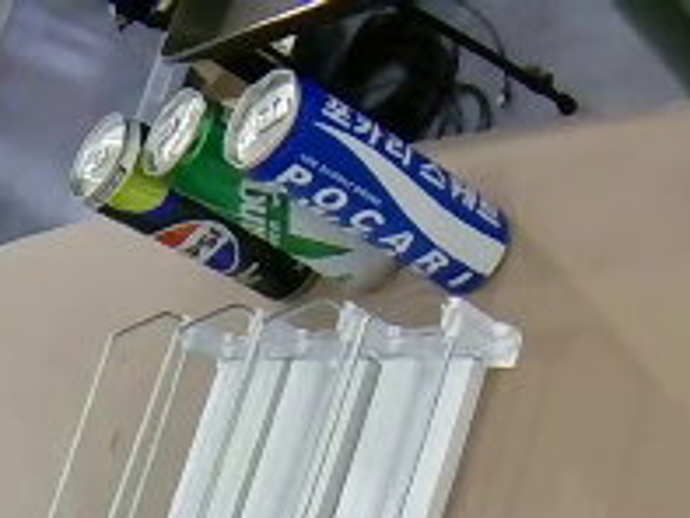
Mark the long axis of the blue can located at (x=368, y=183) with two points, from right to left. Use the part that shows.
(x=496, y=266) and (x=237, y=106)
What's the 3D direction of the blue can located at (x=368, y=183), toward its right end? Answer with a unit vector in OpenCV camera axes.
[0.74, 0.43, 0.51]
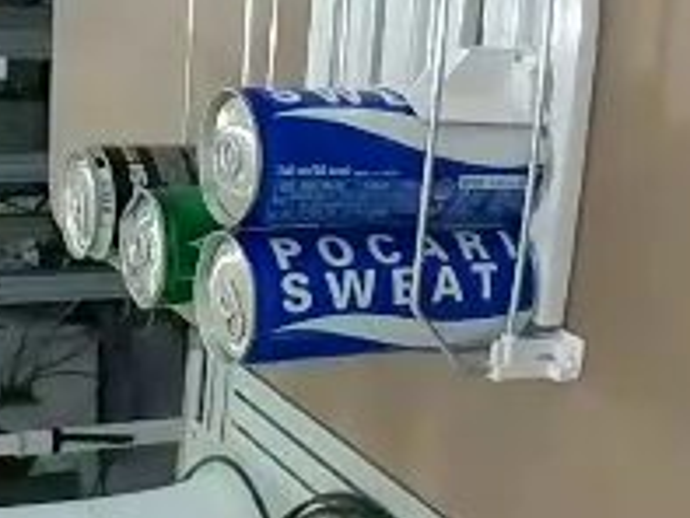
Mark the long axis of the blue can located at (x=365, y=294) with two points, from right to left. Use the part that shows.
(x=534, y=293) and (x=196, y=296)
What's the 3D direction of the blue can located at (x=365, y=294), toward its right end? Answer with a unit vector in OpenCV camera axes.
[0.85, 0.00, 0.53]
